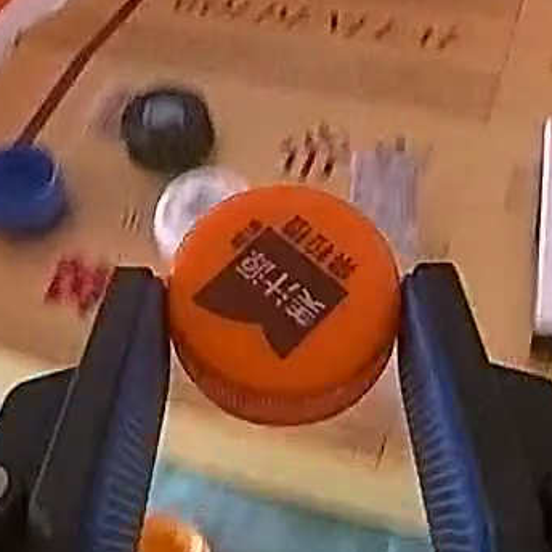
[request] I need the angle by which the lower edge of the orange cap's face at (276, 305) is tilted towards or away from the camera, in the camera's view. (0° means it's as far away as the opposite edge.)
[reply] towards by 21°
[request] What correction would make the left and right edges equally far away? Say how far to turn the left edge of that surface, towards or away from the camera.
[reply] turn it towards the camera by 1°
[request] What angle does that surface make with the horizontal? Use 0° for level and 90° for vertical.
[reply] 16°
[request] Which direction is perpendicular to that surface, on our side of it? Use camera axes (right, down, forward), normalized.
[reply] x=-0.02, y=-0.38, z=-0.93
